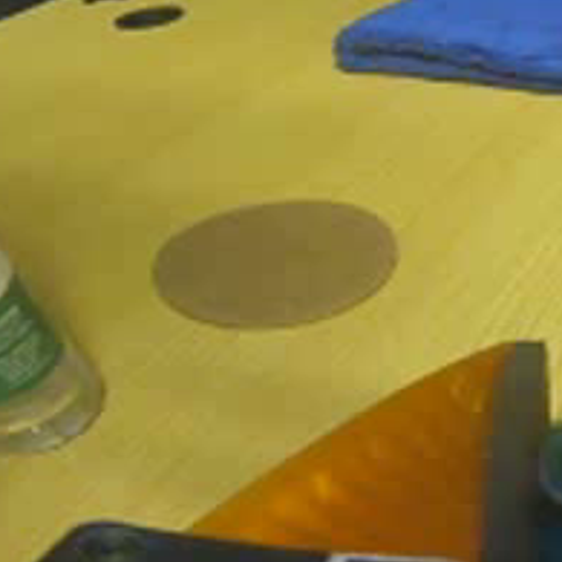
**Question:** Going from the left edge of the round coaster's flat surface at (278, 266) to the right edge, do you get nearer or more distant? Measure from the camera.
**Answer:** nearer

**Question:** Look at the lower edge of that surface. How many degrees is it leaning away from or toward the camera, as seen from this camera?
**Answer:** 53 degrees toward the camera

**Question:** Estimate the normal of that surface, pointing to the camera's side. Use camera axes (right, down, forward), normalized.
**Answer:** [-0.19, -0.78, -0.60]

